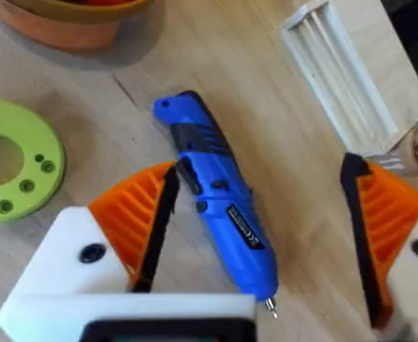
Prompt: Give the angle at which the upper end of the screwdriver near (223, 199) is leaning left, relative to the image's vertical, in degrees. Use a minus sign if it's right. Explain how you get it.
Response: Ends: upper (176, 91); lower (272, 312)
Result: 23

